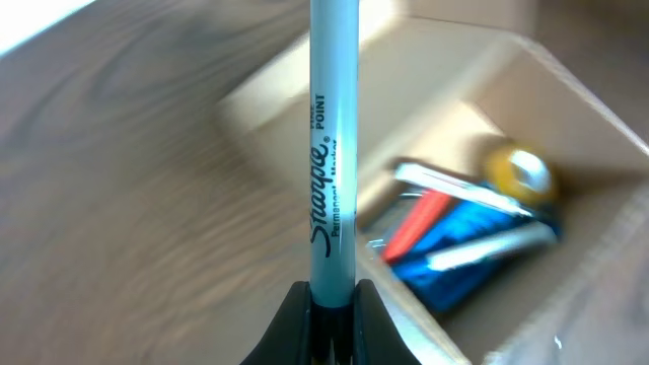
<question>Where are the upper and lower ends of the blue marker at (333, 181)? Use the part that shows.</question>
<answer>(335, 0) and (331, 361)</answer>
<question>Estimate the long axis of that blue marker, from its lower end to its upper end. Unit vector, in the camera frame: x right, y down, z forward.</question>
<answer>[0.01, -0.99, -0.15]</answer>
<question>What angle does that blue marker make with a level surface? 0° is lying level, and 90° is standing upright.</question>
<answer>20°</answer>
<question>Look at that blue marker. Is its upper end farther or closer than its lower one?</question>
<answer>closer</answer>
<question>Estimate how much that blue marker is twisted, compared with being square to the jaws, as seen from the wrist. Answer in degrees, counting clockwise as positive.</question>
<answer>0</answer>
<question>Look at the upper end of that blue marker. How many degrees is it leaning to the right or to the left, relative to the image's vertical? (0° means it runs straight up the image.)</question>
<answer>to the right by 1°</answer>
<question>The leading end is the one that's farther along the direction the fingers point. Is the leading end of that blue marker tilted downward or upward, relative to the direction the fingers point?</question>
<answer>upward</answer>
